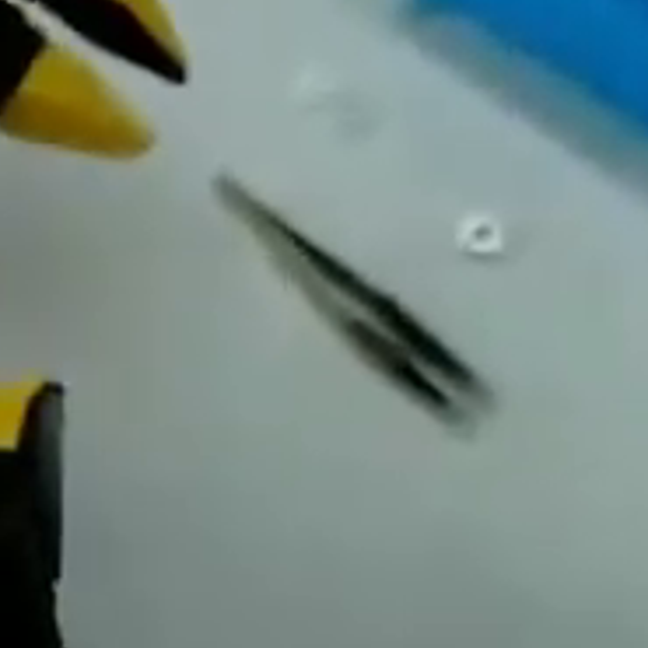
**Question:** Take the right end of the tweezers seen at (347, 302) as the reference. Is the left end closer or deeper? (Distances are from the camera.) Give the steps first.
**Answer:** Ends: left (216, 179); right (484, 417)
Axis, right to left (right, down, forward): (-0.67, -0.63, 0.39)
Result: Deeper.

